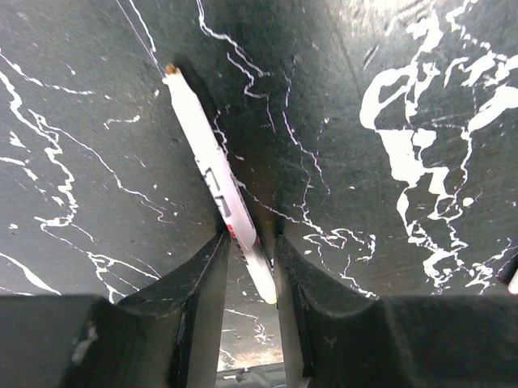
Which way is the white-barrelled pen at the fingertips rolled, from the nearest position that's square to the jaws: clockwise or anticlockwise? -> anticlockwise
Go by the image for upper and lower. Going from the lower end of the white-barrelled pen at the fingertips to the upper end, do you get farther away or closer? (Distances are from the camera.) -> closer
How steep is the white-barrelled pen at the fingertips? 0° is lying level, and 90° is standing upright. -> 3°
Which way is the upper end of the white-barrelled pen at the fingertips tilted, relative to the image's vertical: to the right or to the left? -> left
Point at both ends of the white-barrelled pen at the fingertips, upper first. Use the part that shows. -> x=167, y=65 and x=275, y=302
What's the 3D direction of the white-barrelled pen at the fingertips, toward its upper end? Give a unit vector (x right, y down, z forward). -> x=-0.27, y=-0.74, z=-0.62
